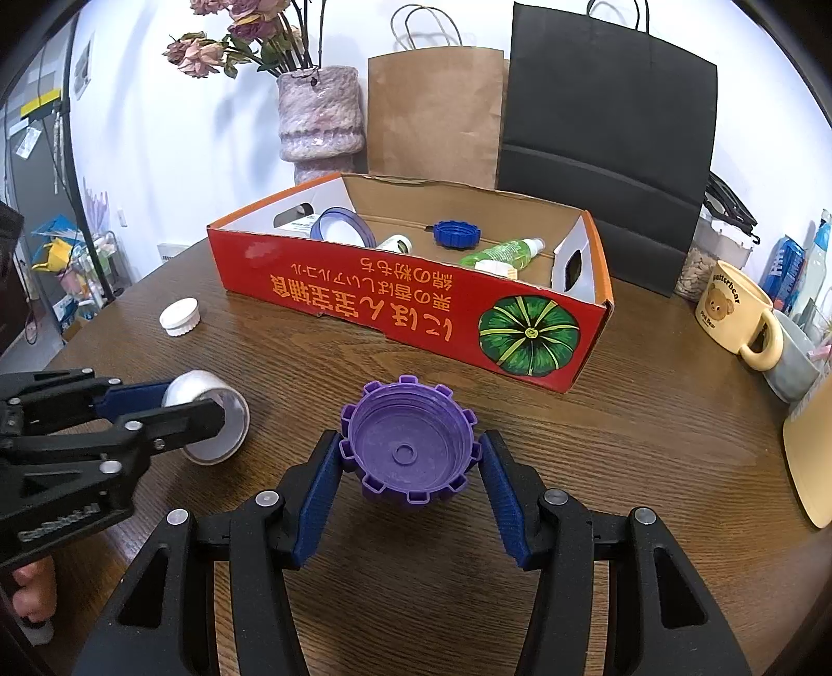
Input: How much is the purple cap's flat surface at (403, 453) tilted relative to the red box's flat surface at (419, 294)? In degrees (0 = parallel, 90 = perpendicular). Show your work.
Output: Normal (right, down, forward): (0.12, -0.76, -0.64)
Other normal: (-0.40, 0.61, -0.68)
Result: 86°
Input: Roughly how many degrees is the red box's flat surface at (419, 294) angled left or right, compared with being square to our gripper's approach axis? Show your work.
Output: Normal (right, down, forward): (-0.40, 0.61, -0.68)
Fingers: (-0.02, -0.21, 0.98)
Result: 28° left
